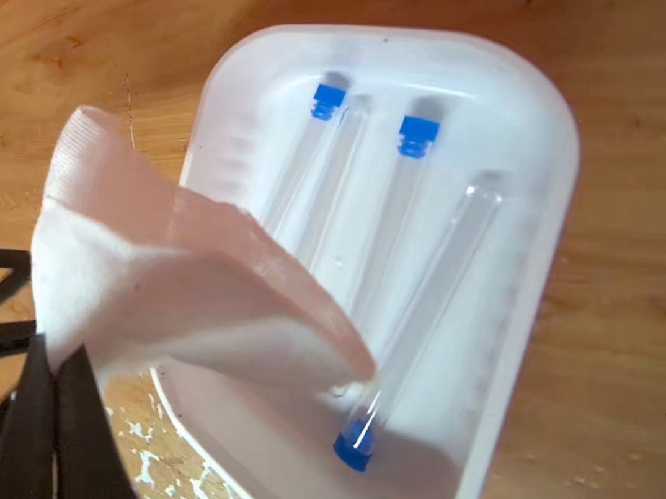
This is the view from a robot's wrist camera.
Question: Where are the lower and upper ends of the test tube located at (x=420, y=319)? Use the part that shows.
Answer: (x=345, y=462) and (x=497, y=174)

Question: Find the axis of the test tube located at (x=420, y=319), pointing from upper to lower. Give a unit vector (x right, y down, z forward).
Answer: (-0.43, 0.88, 0.22)

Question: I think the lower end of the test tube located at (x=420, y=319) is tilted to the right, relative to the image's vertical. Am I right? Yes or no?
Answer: no

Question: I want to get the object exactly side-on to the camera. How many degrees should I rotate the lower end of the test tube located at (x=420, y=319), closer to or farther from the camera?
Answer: turn it 16° closer to the camera

